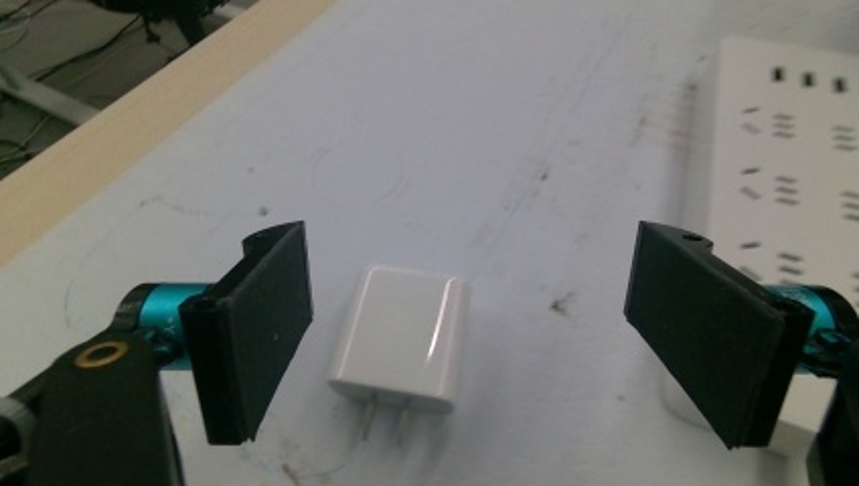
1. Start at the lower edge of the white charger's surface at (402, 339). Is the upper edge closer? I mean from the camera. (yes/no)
no
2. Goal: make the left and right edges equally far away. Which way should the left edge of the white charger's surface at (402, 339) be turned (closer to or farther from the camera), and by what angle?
turn it closer to the camera by 6°
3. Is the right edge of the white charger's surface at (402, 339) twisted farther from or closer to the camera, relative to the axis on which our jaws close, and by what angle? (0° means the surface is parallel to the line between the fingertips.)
closer to the camera by 2°
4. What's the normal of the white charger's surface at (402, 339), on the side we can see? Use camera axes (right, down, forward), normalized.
x=-0.04, y=-0.52, z=-0.85
